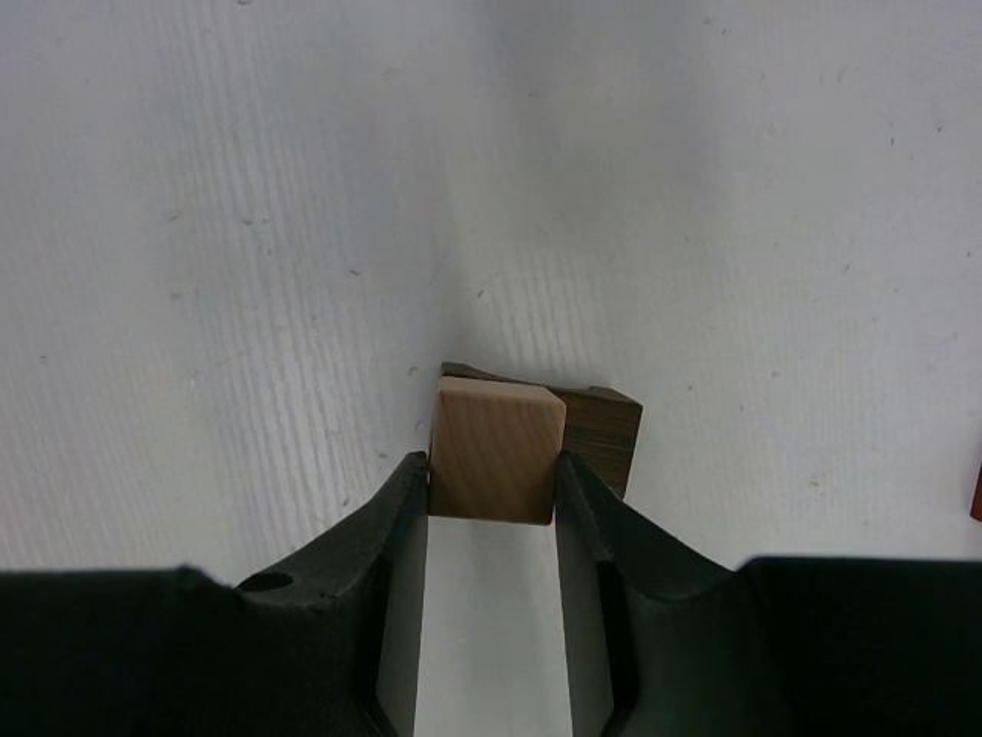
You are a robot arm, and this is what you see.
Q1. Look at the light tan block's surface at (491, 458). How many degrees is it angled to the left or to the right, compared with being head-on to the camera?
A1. 0°

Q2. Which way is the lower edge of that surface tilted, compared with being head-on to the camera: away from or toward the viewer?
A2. Away from the viewer

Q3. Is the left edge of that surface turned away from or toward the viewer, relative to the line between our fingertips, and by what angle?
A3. 1° toward the viewer

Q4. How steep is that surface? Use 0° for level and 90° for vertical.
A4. 6°

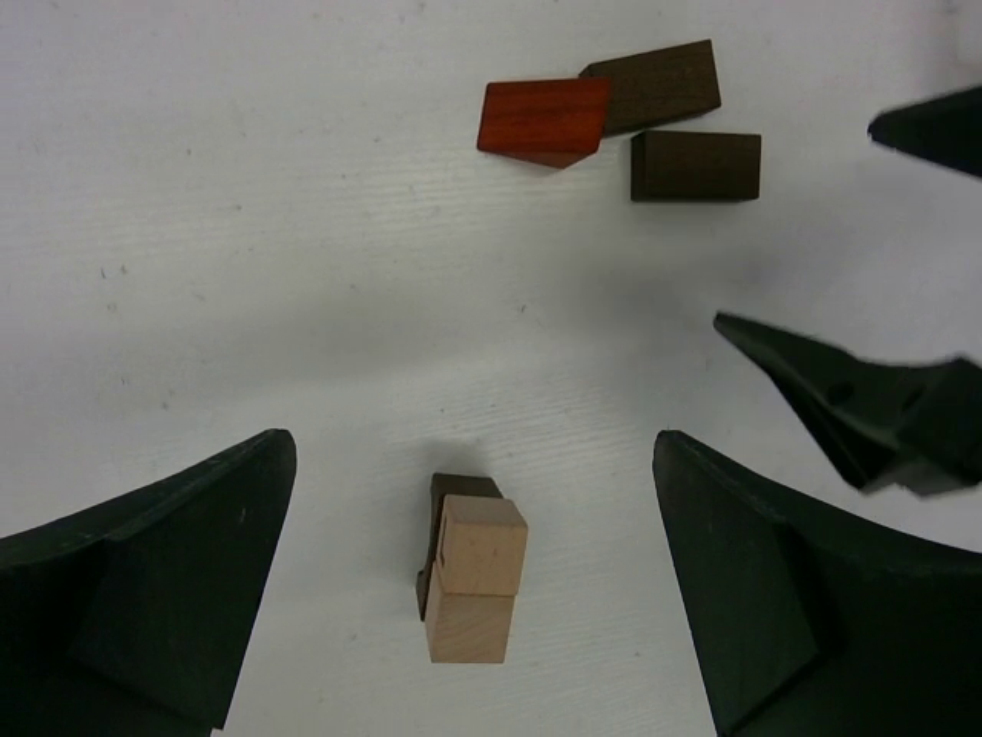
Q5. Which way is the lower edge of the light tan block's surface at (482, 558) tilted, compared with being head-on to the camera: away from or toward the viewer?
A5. Away from the viewer

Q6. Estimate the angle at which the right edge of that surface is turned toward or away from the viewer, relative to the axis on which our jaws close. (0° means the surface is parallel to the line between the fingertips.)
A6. 11° away from the viewer

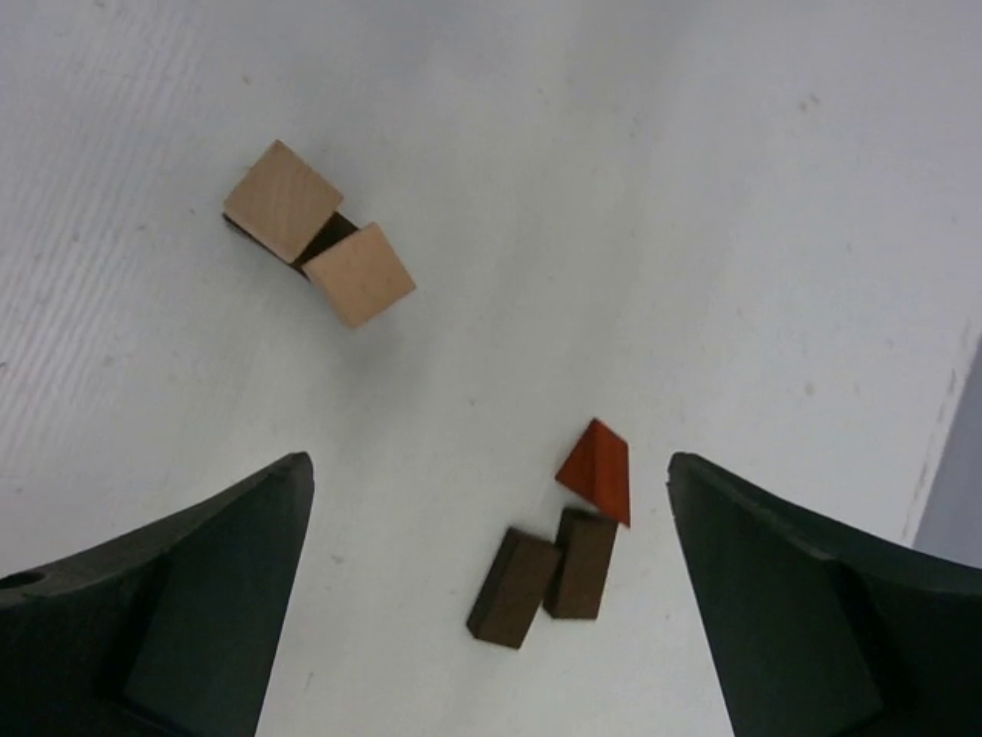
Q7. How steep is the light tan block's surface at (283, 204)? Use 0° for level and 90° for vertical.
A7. 4°

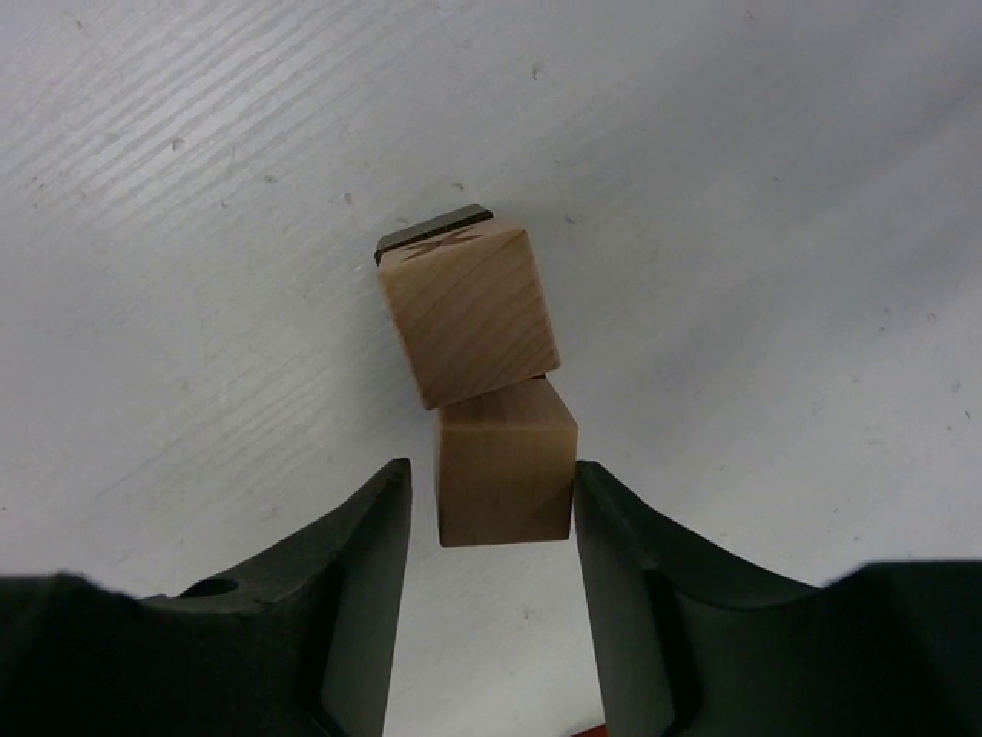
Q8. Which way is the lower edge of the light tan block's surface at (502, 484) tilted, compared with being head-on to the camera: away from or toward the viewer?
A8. Away from the viewer

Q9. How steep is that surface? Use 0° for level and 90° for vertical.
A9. 9°

